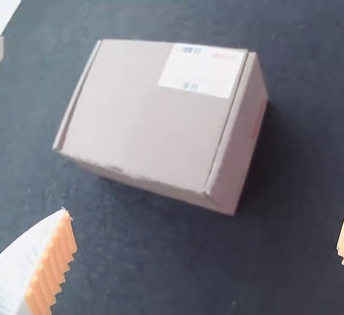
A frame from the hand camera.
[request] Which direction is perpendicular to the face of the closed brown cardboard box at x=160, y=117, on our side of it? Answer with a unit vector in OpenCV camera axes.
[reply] [-0.36, -0.31, -0.88]
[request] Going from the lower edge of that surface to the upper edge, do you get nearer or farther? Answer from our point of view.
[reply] Farther.
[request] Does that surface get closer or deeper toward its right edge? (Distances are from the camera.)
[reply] Closer.
